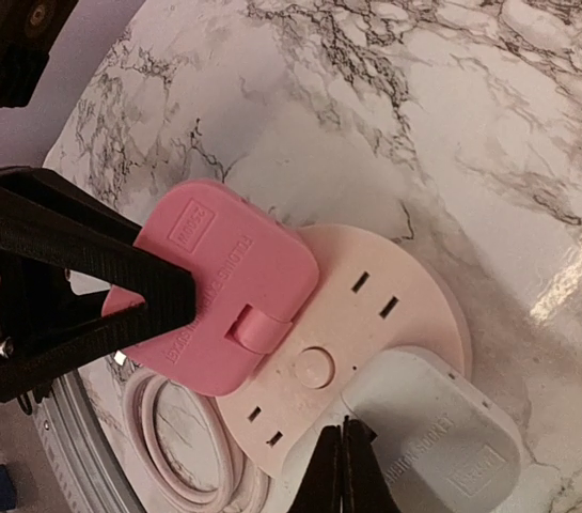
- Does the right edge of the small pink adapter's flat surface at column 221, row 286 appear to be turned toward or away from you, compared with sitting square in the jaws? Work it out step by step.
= Normal (right, down, forward): (0.14, 0.31, -0.94)
Line between the fingertips: (0.99, -0.01, -0.11)
Result: away from me
